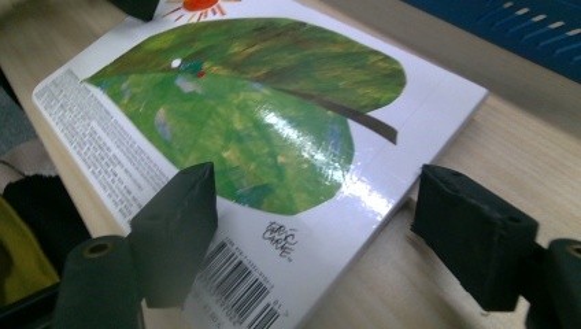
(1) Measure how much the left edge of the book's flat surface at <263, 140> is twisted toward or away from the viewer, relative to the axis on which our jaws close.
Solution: 10° away
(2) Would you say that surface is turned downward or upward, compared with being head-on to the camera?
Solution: up
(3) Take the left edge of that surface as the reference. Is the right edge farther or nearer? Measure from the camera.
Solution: nearer
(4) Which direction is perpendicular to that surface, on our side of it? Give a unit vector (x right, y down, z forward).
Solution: (-0.16, -0.45, -0.88)
